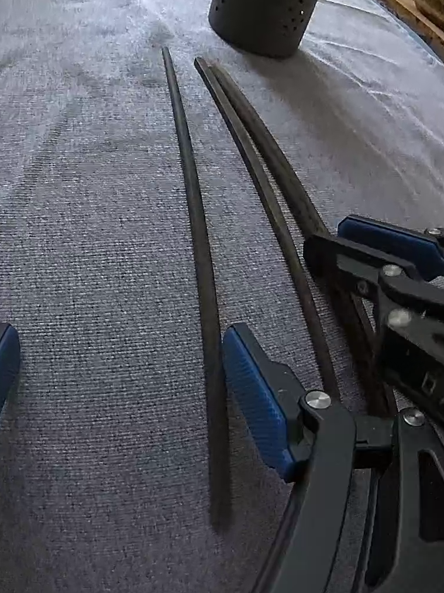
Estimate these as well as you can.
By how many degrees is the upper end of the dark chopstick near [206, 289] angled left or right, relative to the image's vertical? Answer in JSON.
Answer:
{"direction": "left", "degrees": 6}
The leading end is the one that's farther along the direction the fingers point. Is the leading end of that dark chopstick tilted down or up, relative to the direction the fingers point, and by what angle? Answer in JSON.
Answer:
{"direction": "up", "degrees": 47}
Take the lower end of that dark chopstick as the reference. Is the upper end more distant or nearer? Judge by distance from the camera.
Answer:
More distant
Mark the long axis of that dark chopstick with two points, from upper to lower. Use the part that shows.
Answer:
[165, 47] and [220, 532]
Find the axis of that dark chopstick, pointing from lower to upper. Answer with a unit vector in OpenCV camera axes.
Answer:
[-0.13, -0.95, 0.29]
